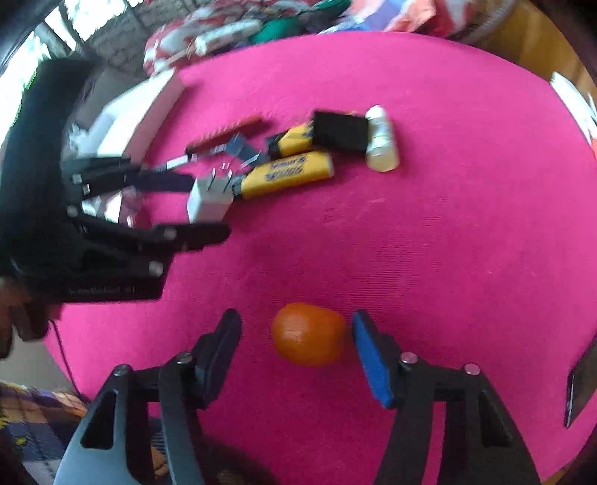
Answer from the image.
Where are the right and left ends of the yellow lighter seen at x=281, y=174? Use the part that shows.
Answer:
x=331, y=159 and x=232, y=192
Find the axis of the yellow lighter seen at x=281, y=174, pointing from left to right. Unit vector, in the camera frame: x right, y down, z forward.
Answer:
(0.95, -0.26, -0.18)
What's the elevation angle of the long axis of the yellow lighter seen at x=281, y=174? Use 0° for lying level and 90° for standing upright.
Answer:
1°
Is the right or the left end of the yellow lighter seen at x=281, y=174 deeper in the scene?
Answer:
Left
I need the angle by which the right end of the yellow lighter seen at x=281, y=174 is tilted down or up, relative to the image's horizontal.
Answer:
18° up
